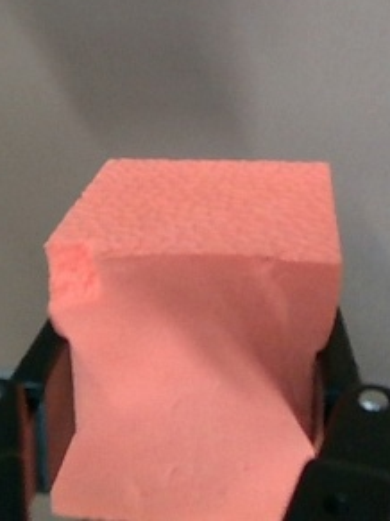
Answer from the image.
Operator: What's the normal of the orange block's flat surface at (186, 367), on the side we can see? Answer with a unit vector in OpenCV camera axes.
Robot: [-0.11, 0.39, -0.91]
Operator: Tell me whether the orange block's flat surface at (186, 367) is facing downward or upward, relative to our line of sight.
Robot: Downward
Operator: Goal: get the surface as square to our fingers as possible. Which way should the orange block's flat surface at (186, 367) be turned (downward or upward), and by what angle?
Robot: Turn it 5 degrees upward
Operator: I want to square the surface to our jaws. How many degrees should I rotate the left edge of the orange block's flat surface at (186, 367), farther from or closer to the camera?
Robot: Turn it 3 degrees closer to the camera
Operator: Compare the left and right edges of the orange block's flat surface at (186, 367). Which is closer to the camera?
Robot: The right edge
